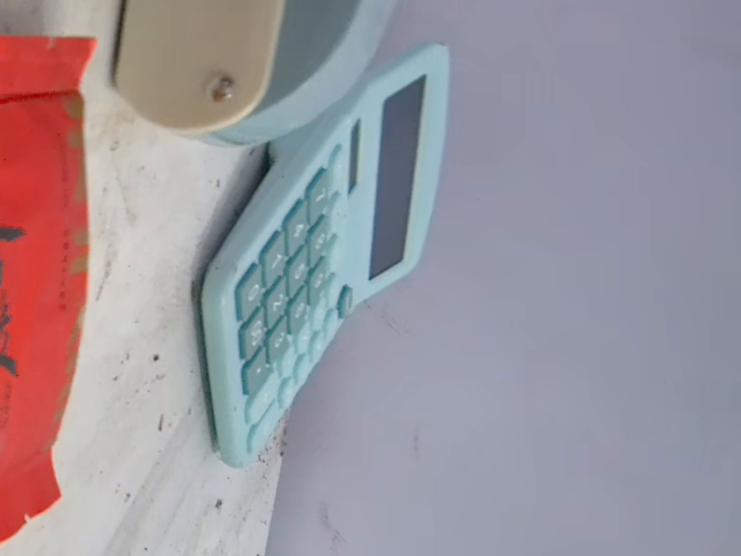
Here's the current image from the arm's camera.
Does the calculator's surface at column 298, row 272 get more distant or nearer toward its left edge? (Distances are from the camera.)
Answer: Nearer
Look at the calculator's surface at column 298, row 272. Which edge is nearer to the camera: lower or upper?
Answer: The upper edge
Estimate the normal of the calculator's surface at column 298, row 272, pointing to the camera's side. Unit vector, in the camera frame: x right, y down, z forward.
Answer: (0.94, 0.25, -0.23)
